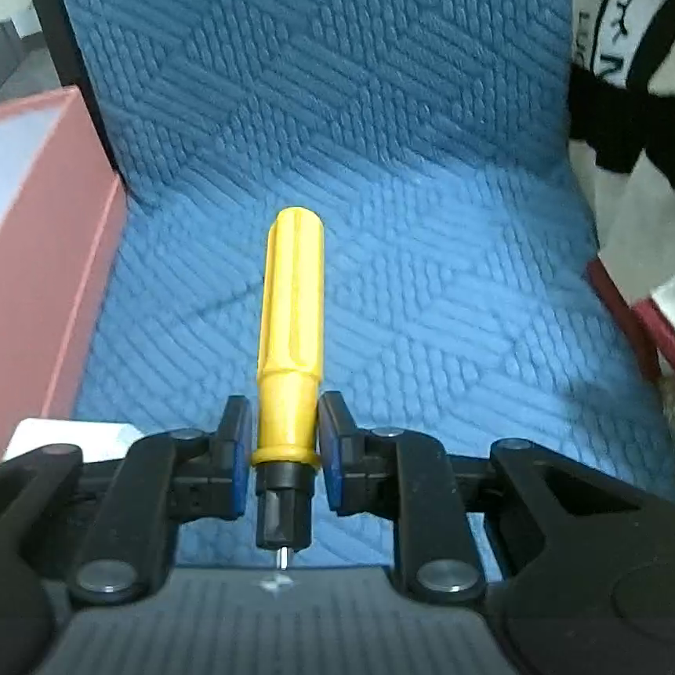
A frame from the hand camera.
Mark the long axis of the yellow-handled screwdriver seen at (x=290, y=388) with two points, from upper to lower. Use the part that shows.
(x=298, y=207) and (x=281, y=568)

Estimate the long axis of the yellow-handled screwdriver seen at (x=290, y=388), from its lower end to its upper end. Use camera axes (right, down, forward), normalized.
[-0.01, -0.82, 0.57]

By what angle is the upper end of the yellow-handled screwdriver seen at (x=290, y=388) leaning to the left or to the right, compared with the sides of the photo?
3 degrees to the right

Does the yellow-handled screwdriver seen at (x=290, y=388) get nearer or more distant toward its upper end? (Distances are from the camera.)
more distant

